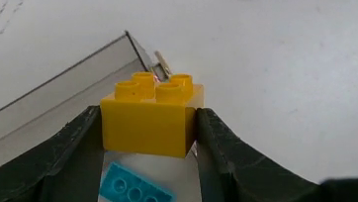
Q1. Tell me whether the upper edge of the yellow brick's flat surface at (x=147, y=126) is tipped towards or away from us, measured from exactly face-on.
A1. Towards.

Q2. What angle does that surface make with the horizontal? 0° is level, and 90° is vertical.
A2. 21 degrees.

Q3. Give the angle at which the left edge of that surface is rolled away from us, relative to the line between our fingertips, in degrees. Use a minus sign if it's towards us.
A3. 19

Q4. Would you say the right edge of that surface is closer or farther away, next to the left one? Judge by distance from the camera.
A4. Closer.

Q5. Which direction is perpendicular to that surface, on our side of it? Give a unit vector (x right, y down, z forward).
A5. (-0.30, 0.19, -0.94)

